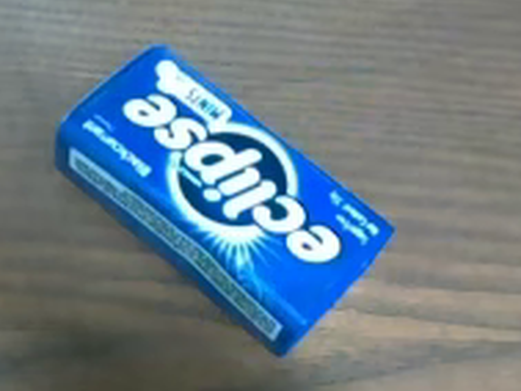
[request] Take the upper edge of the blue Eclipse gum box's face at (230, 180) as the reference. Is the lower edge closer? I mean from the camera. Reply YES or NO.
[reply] YES
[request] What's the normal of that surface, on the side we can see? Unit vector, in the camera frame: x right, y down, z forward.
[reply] [0.22, -0.52, -0.82]
